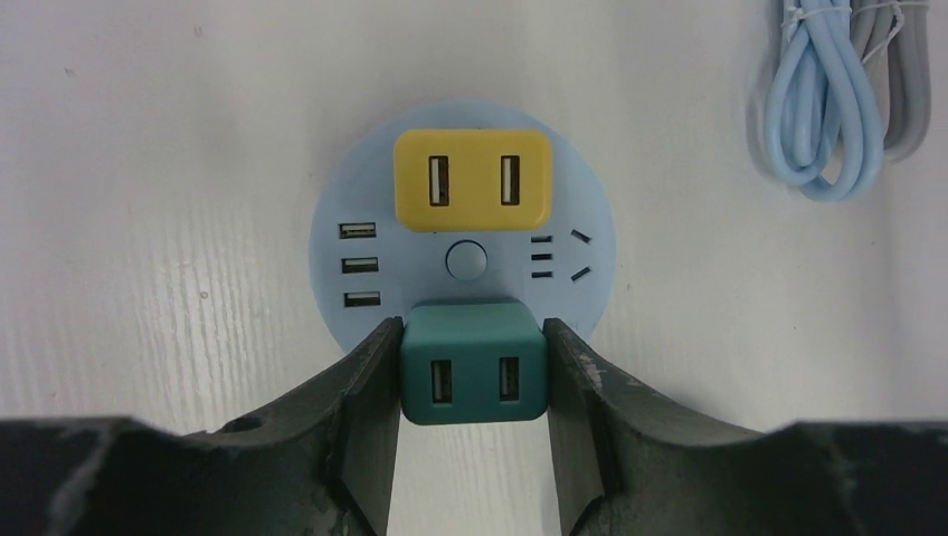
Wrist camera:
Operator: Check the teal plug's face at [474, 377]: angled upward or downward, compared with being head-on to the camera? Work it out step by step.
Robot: Normal (right, down, forward): [0.10, 0.11, -0.99]
Result: Down
